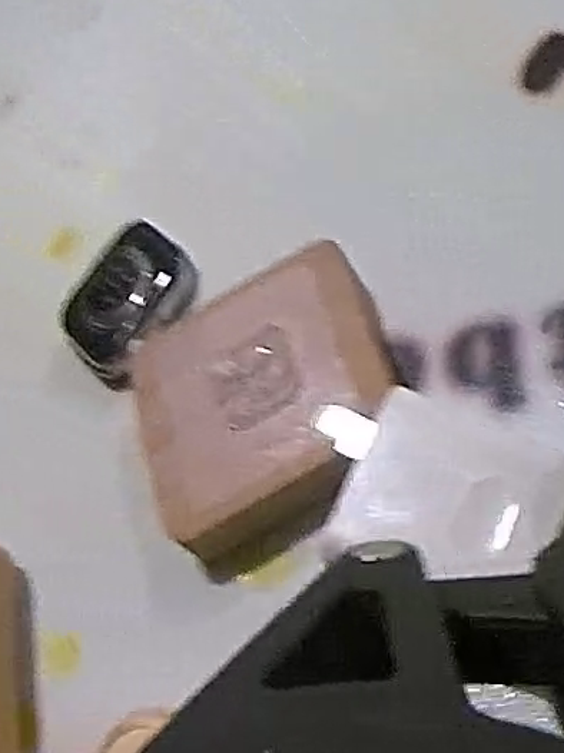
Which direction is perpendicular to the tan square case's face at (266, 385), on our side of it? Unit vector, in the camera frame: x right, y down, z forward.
(-0.43, -0.46, -0.78)
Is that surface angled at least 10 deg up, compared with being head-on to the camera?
Yep.
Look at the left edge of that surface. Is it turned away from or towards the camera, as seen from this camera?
Away.
